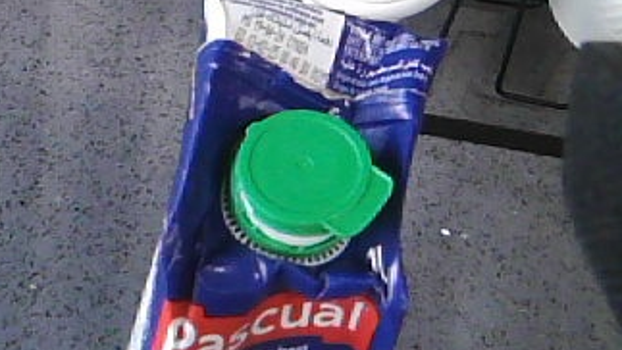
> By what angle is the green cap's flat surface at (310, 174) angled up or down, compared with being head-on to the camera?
up by 30°
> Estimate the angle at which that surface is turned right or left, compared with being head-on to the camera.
right by 4°
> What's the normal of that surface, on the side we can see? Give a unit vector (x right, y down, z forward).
[0.07, -0.50, -0.86]
